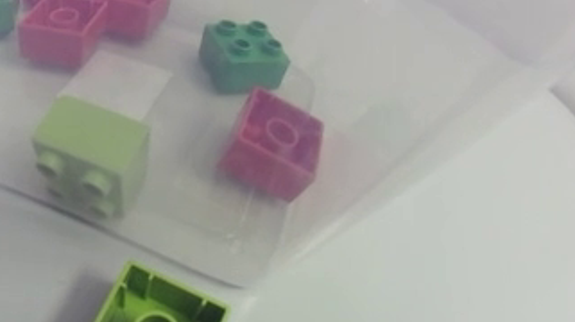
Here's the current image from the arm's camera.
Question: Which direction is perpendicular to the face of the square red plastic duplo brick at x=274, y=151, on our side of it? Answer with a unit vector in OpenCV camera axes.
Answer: x=-0.23, y=0.75, z=-0.62

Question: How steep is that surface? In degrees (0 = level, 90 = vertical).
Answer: 84 deg

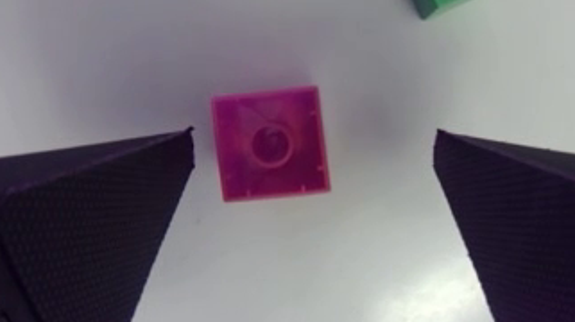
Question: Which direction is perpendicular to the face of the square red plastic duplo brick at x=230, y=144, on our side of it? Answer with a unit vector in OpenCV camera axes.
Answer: x=-0.08, y=0.07, z=-0.99

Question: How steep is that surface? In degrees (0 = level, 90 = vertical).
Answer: 3 deg

